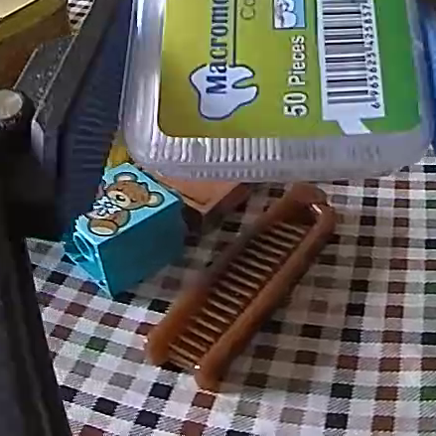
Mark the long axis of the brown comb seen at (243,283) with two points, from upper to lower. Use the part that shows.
(322,191) and (159,368)
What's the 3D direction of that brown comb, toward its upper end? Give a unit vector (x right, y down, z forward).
[0.57, -0.60, 0.55]
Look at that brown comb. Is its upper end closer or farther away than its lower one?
farther away
